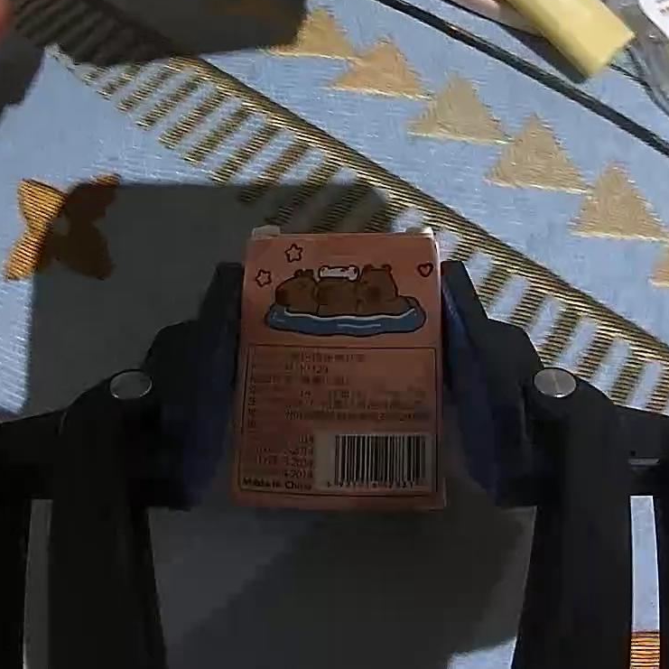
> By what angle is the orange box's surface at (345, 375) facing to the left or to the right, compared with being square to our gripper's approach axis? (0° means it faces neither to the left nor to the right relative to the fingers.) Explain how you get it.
Normal (right, down, forward): (-0.05, -0.17, -0.98)
Fingers: (0.00, -0.58, 0.82)
Result: 5 degrees left
